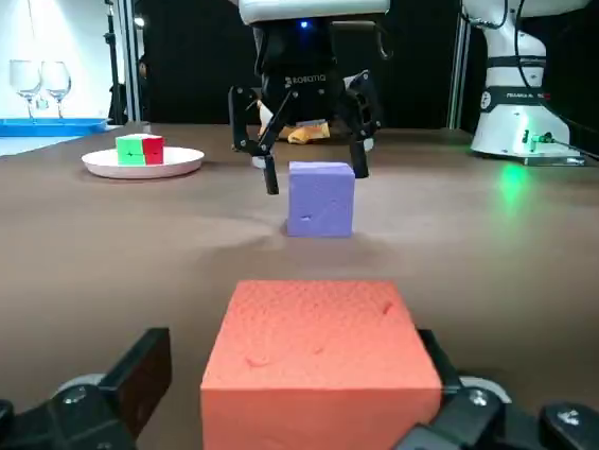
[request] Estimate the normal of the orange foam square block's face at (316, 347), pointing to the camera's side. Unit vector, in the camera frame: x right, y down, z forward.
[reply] x=0.02, y=-0.94, z=-0.34
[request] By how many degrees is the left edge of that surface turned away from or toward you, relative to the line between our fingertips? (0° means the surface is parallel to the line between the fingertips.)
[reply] 2 degrees toward me.
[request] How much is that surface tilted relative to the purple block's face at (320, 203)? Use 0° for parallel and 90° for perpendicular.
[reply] 88 degrees.
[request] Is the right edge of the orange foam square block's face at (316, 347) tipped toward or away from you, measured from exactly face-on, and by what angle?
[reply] 3 degrees away from me.
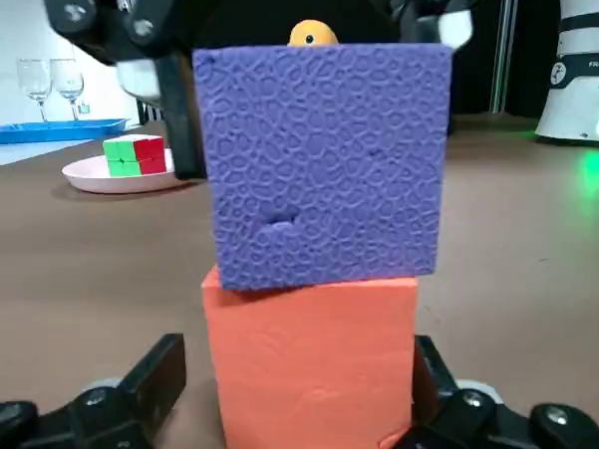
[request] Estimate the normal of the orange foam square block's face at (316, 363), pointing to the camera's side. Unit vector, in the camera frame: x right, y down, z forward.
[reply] x=-0.05, y=0.31, z=-0.95
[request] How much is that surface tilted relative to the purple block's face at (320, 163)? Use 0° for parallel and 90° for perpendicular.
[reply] 5 degrees.
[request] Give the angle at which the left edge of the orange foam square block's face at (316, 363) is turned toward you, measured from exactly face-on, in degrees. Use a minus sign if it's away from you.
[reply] -1
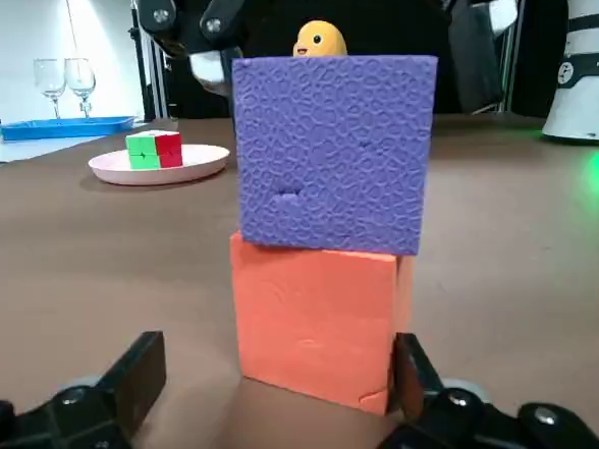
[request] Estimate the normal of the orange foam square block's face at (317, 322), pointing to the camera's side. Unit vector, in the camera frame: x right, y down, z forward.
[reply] x=-0.32, y=0.35, z=-0.88
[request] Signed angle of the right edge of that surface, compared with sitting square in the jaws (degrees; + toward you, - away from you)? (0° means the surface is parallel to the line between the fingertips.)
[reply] 17
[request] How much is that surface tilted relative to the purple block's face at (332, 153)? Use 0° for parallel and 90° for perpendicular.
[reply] 9 degrees.
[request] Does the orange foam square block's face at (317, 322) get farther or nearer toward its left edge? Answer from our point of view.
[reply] Farther.
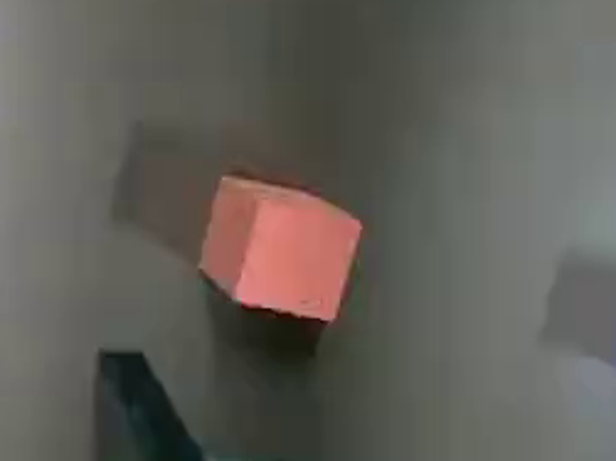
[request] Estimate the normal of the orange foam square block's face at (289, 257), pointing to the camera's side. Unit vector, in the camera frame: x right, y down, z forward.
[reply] x=0.38, y=0.28, z=-0.88
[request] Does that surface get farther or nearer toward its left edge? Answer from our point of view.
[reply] Nearer.
